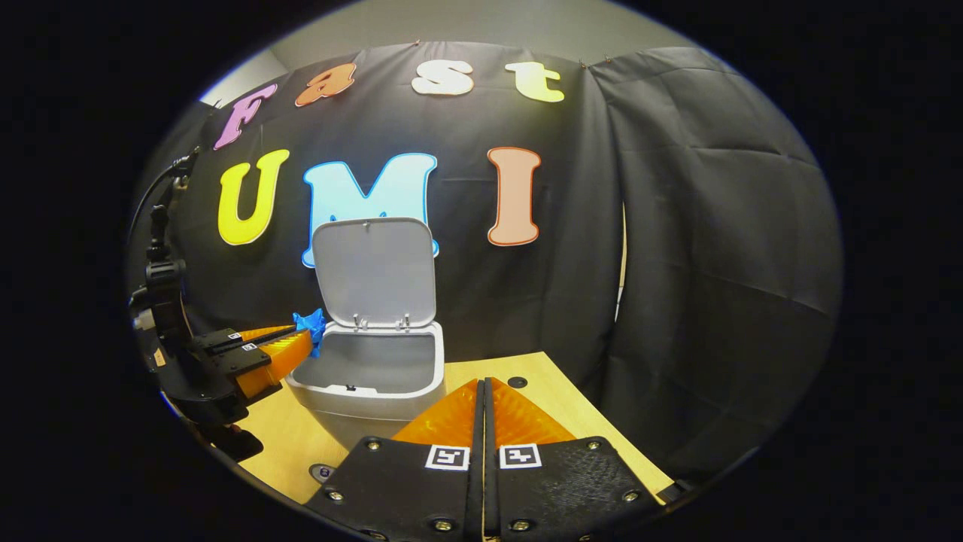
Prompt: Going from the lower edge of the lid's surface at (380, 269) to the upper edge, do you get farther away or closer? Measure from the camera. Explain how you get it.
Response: Normal (right, down, forward): x=0.14, y=0.34, z=-0.93
Result: Closer

